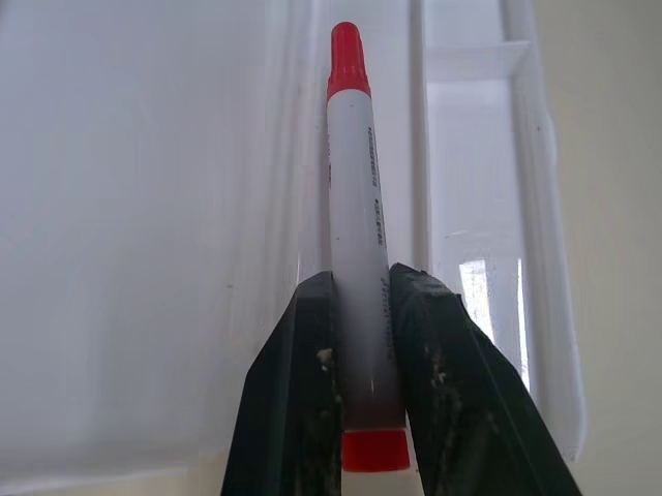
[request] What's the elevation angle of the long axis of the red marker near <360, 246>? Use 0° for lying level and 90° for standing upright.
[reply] 13°
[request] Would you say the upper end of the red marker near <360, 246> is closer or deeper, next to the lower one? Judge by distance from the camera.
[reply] Deeper
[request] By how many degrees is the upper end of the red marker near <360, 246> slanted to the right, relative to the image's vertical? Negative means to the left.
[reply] -4
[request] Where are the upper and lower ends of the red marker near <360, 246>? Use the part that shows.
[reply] <344, 22> and <376, 470>
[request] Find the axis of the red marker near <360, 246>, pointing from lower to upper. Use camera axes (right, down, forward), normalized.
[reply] x=-0.03, y=-0.87, z=0.49
